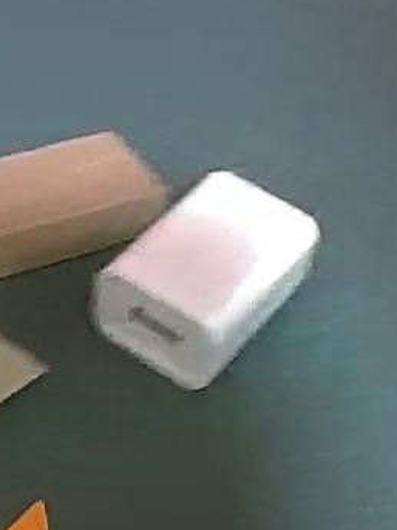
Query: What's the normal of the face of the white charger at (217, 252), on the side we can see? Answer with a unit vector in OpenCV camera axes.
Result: (0.21, -0.63, -0.75)
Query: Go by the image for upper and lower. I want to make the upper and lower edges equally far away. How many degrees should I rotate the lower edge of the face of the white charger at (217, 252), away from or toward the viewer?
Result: Turn it away from the viewer by 41°
